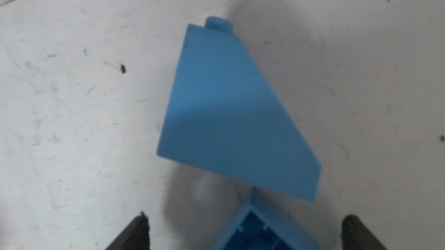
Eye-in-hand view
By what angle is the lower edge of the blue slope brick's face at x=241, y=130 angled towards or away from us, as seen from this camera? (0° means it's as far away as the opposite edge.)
6° away from us.
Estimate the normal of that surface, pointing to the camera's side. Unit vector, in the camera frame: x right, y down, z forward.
(-0.17, 0.08, -0.98)
